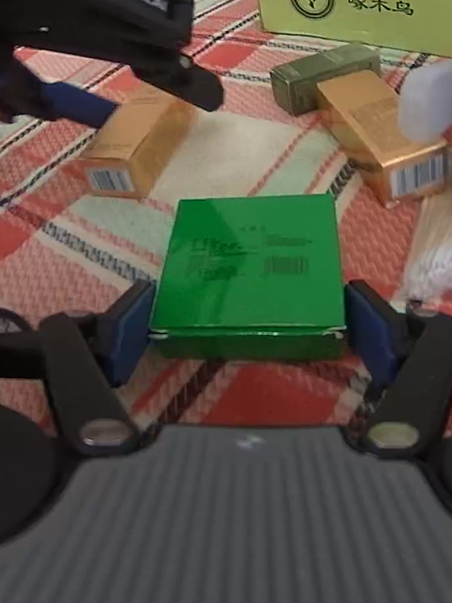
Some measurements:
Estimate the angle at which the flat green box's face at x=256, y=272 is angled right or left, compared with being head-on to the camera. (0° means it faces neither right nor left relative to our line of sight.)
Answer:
9° left
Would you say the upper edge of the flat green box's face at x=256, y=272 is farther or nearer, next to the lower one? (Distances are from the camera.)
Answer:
farther
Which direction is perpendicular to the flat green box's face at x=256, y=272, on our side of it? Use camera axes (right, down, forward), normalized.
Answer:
(-0.16, -0.59, -0.79)
